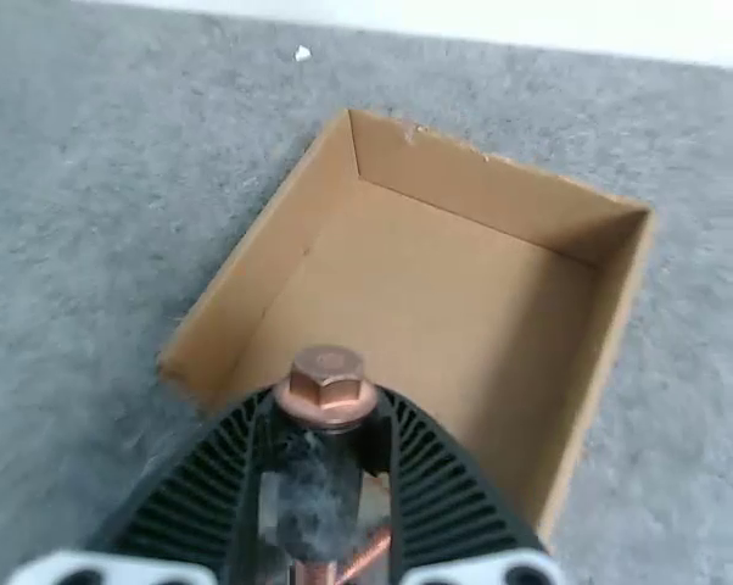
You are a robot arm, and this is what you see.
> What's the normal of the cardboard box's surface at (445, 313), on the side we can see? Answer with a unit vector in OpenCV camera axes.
(-0.04, -0.49, -0.87)
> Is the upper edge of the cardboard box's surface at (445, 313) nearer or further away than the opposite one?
Further away.
